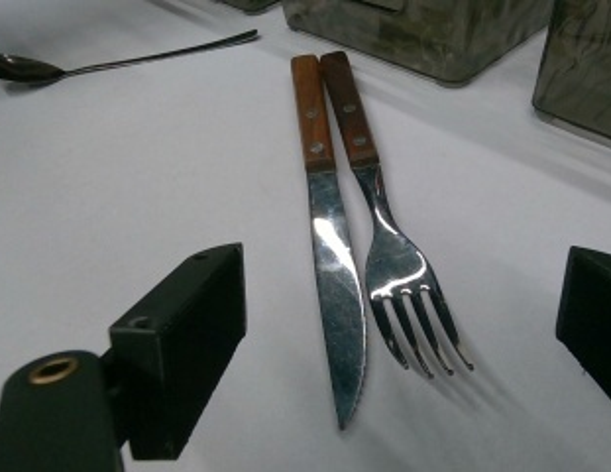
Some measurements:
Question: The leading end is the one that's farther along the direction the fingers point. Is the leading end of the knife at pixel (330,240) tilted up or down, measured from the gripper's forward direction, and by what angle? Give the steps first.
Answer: Ends: upper (304,55); lower (357,425)
Axis, lower to upper (right, down, forward): x=-0.08, y=-0.77, z=0.63
Fingers: x=0.11, y=-0.31, z=0.94
Result: up by 34°

